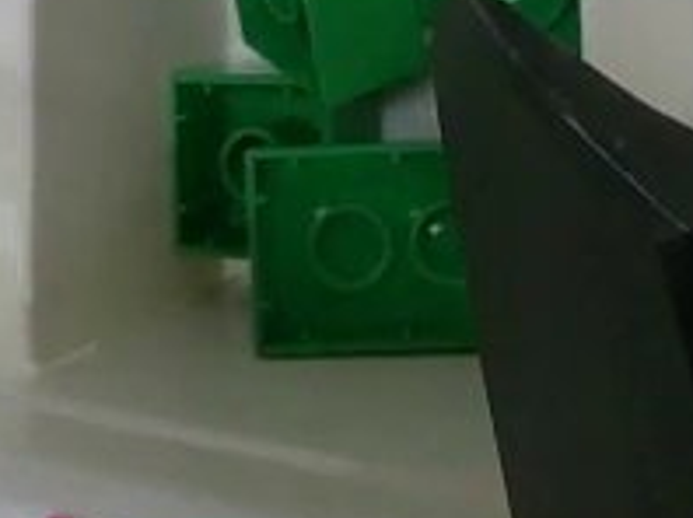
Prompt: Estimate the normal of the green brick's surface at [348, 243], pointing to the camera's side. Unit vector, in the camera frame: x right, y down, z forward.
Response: x=-0.08, y=0.07, z=-0.99

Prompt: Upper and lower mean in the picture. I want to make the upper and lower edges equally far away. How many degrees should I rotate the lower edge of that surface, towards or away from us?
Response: turn it towards us by 3°

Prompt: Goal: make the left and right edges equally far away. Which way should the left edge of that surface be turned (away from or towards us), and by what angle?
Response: turn it towards us by 4°

